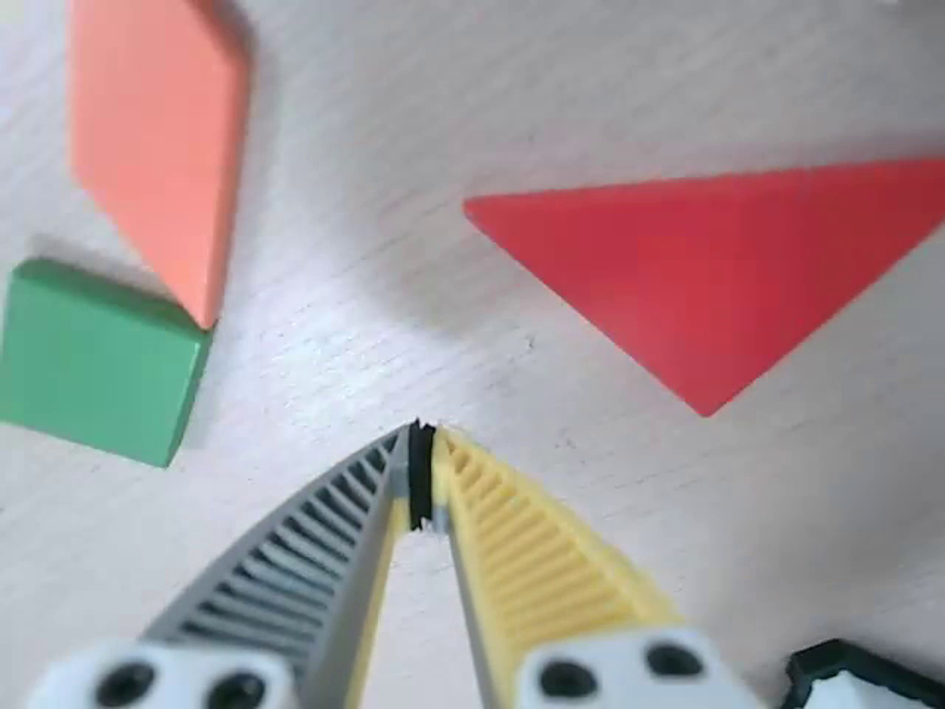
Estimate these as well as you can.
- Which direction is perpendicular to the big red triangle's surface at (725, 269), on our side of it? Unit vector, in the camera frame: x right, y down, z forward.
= [0.05, 0.48, -0.88]
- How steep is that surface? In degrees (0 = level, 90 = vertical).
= 2°.
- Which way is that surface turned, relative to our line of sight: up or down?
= Down.
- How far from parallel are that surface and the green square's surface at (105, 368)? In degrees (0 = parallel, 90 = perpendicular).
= 2°.
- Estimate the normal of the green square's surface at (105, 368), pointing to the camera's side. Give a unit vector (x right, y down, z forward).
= [0.07, 0.50, -0.86]
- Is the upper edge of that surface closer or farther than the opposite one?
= Closer.
